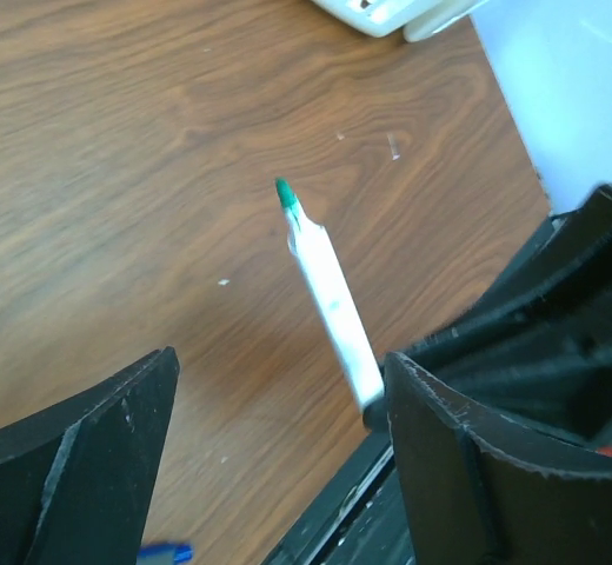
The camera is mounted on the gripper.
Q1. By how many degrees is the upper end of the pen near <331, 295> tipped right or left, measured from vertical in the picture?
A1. Left by 22°.

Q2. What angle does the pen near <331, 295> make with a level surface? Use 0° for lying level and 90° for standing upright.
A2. 19°.

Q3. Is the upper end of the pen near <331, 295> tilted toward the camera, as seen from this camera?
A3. Yes.

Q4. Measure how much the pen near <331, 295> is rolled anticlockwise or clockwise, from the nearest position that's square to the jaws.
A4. Anticlockwise by 21°.

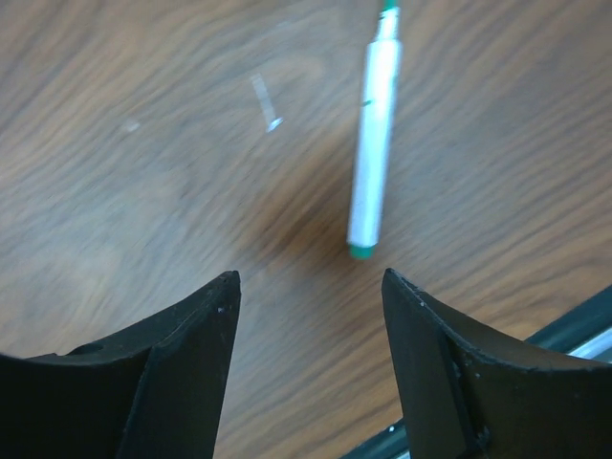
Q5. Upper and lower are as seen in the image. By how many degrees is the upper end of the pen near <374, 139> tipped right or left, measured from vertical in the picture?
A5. Right by 6°.

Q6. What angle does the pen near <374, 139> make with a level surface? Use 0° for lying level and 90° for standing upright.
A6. 3°.

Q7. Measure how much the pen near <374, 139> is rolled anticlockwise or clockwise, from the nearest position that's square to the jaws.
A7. Clockwise by 6°.

